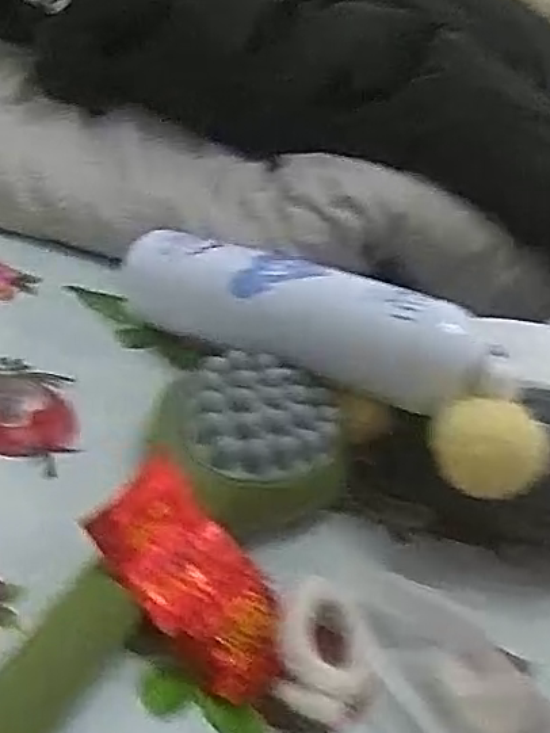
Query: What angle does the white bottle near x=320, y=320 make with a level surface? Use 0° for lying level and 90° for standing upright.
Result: 19 deg
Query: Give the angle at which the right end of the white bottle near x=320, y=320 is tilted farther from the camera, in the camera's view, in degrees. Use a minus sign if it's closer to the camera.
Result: -29
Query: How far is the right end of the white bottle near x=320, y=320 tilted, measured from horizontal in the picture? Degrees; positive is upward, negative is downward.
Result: -17
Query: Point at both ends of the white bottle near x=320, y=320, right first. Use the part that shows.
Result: x=516, y=385 and x=121, y=266
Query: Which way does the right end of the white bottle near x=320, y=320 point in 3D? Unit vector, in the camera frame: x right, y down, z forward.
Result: (0.83, 0.27, -0.49)
